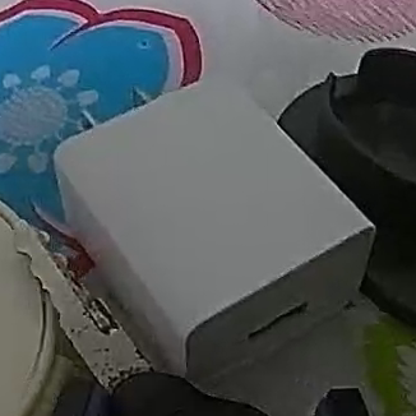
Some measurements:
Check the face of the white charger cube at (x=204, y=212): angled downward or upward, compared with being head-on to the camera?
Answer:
Up.
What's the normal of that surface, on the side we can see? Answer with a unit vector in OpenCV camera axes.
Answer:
(-0.01, -0.63, -0.78)
